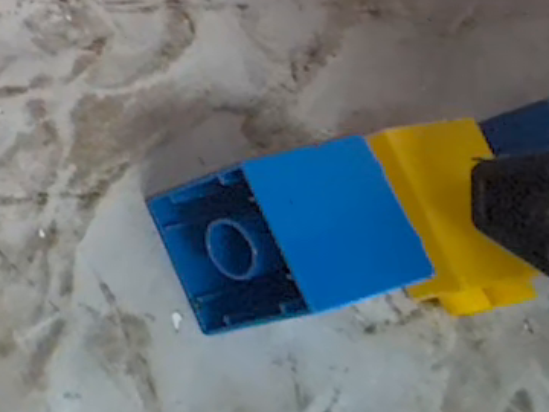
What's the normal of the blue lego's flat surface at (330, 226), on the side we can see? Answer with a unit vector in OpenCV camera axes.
[0.69, -0.29, -0.67]
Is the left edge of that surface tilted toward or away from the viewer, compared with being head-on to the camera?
Toward the viewer.
